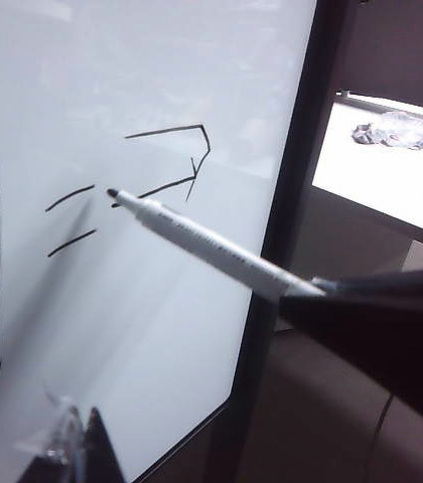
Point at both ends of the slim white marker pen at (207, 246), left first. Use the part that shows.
(108, 190) and (316, 306)

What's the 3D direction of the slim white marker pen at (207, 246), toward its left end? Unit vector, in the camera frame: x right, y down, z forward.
[-0.86, -0.49, 0.15]

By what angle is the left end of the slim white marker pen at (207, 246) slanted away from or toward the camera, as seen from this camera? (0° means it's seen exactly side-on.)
9° away

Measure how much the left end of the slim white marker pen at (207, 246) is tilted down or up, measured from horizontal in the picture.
29° up

